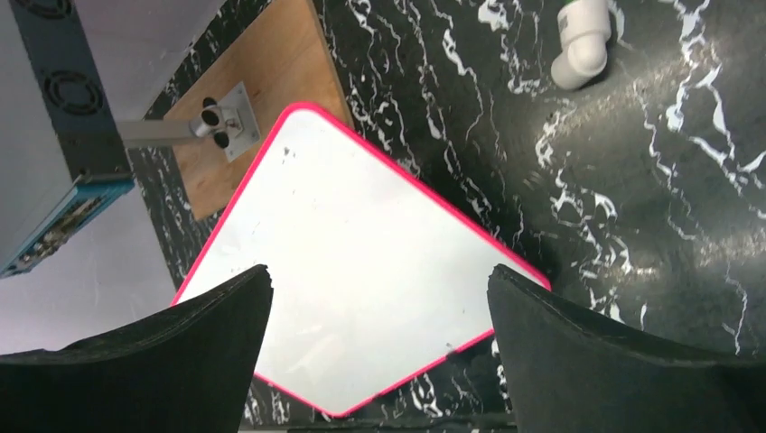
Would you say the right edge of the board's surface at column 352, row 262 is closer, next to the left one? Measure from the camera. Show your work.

Normal (right, down, forward): x=-0.19, y=0.58, z=-0.79
Result: yep

